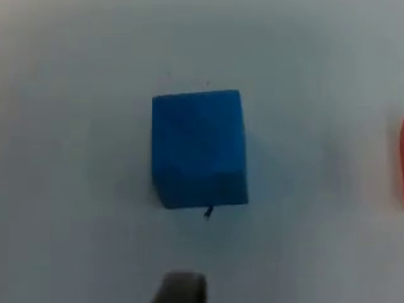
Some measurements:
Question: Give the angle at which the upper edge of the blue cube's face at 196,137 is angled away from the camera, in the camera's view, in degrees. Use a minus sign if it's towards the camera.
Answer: 27

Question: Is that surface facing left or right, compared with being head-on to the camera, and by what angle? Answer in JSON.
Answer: {"direction": "left", "degrees": 9}

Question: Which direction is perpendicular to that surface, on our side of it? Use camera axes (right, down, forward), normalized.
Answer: (-0.13, -0.43, -0.89)

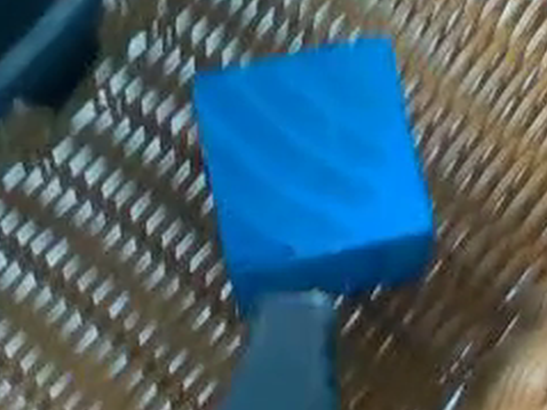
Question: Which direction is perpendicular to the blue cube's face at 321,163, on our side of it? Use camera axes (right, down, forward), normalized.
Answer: (-0.03, -0.21, -0.98)

